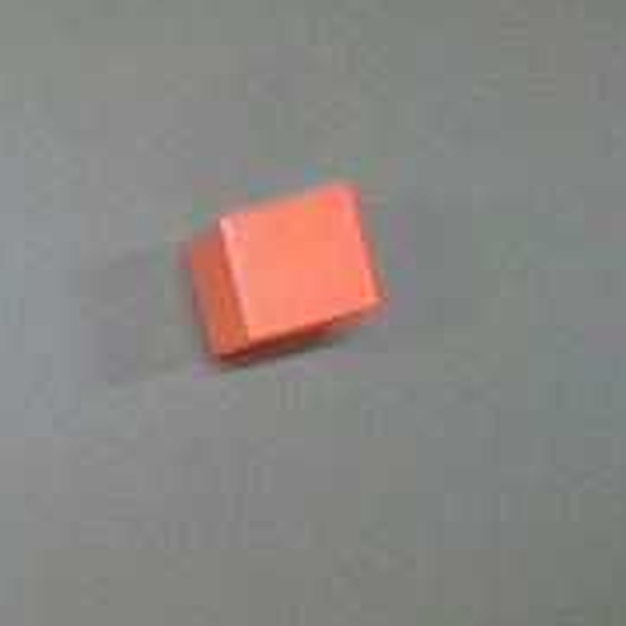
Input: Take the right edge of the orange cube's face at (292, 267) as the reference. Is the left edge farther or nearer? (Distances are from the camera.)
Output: Nearer.
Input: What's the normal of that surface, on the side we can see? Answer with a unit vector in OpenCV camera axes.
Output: x=0.33, y=-0.12, z=-0.94
